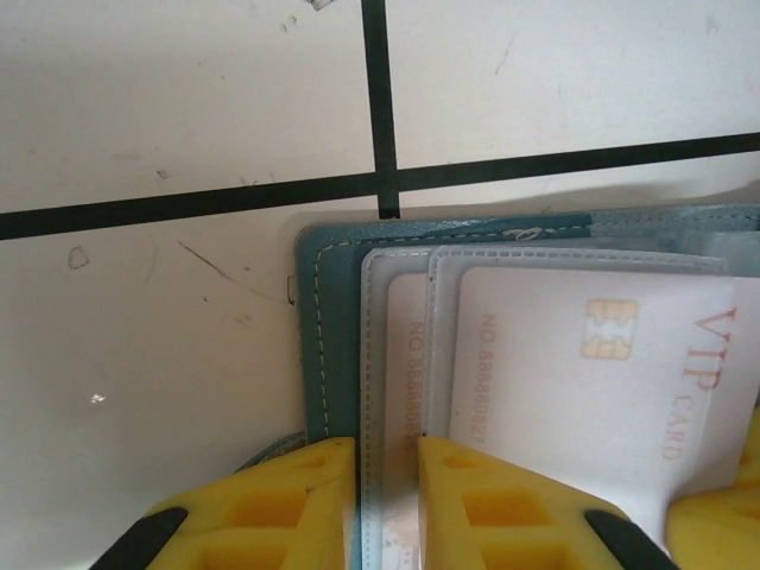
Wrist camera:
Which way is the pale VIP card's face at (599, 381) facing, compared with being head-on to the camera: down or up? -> down
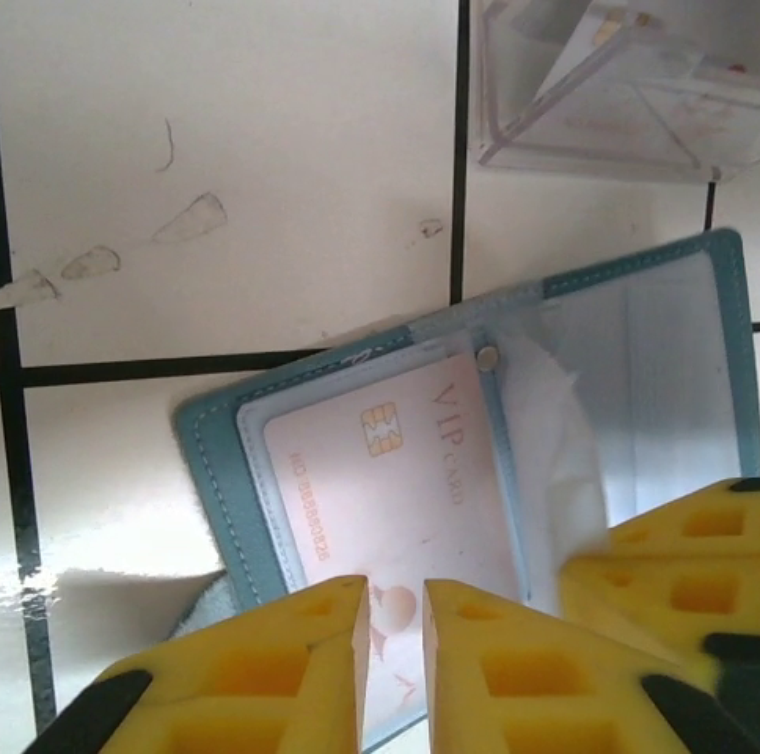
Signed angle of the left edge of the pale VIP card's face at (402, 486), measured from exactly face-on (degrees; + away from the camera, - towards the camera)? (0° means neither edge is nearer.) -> -28
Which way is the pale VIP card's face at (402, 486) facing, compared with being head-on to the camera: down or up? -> down
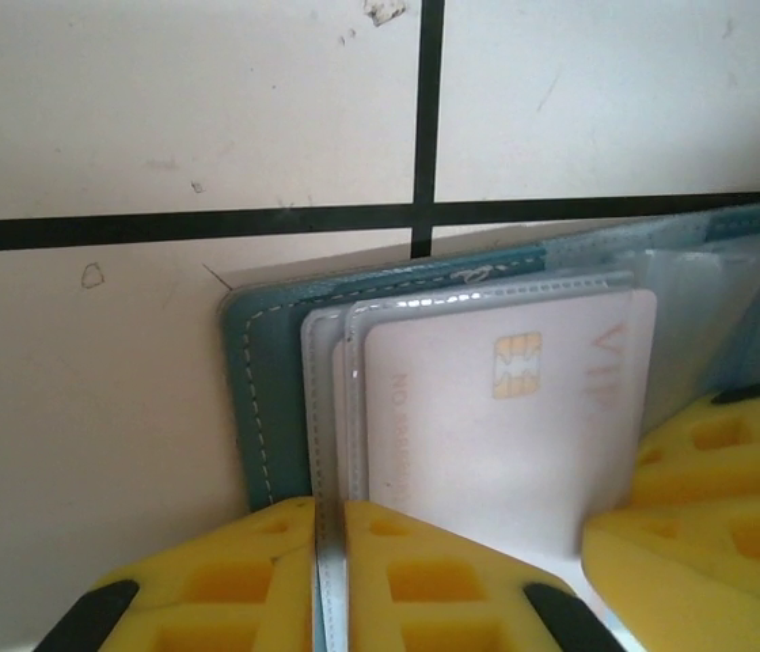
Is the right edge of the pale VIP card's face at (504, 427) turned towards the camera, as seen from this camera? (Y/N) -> N
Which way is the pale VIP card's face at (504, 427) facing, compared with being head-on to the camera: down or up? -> down
